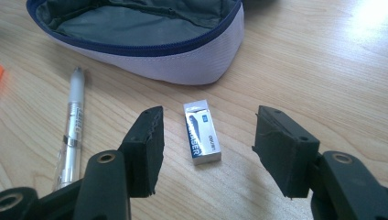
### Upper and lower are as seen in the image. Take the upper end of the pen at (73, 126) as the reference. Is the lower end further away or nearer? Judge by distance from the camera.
nearer

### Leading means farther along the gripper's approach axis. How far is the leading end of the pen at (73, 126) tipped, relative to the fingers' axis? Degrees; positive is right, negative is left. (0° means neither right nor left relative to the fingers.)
-19

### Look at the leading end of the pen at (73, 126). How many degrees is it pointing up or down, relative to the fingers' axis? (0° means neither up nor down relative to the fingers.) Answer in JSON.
{"direction": "up", "degrees": 33}

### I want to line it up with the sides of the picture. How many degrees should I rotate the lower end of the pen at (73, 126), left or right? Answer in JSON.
{"turn": "right", "degrees": 6}

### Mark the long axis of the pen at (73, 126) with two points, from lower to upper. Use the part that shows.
(67, 189) and (79, 68)

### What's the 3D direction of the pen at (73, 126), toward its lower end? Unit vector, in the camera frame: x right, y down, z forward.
x=0.28, y=0.75, z=-0.60

